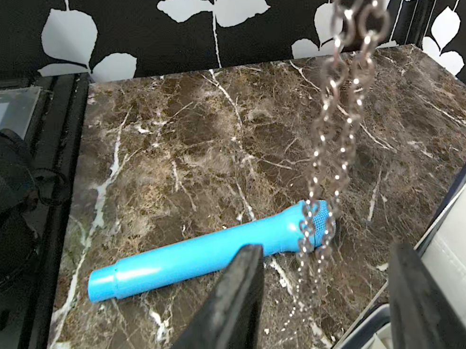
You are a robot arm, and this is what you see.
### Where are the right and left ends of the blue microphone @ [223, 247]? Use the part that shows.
[328, 213] and [88, 291]

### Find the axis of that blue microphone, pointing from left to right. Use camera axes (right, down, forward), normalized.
[0.98, -0.20, 0.01]

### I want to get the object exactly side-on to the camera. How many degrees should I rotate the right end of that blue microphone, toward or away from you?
Turn it 3° away from me

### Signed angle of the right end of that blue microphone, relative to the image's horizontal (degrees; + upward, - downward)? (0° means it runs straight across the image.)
18

